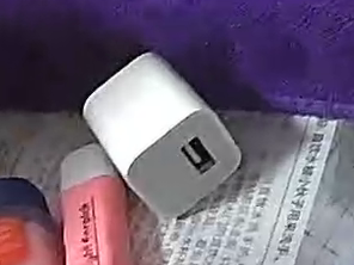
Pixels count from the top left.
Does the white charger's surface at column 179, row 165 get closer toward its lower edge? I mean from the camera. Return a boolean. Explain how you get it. Normal (right, down, forward): (0.41, 0.53, -0.74)
Result: False
